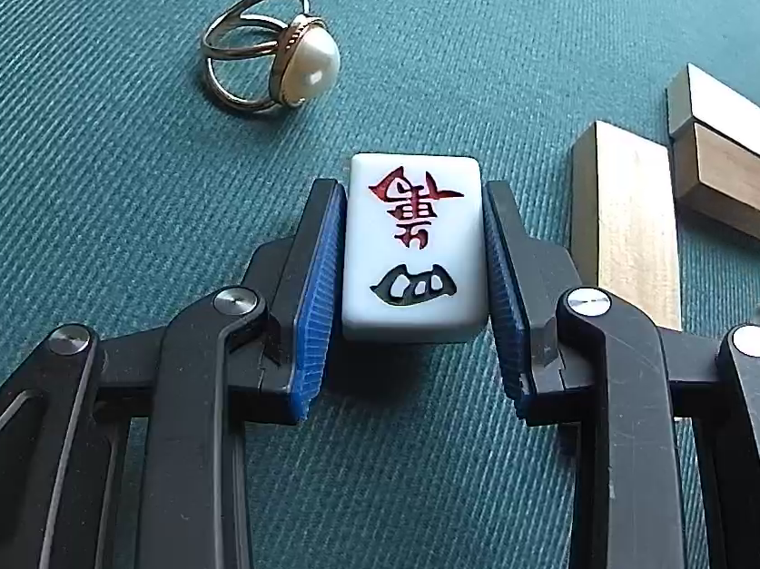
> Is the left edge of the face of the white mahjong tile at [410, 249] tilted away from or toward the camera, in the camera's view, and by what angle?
toward by 5 deg
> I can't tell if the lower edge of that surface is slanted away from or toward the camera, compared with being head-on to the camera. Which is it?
toward
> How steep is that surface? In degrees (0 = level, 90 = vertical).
16 deg
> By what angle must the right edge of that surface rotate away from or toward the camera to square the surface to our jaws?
turn it toward the camera by 3 deg
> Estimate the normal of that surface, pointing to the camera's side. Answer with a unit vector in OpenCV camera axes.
(0.03, -0.27, -0.96)
